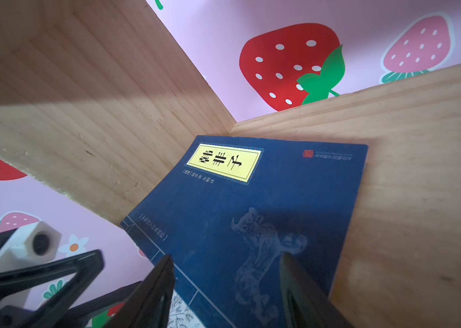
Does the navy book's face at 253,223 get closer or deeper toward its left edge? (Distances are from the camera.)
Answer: deeper
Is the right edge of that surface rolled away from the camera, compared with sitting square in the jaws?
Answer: no
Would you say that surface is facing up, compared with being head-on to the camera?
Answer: yes
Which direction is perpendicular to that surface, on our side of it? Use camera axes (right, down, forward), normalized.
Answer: (-0.46, -0.64, -0.61)
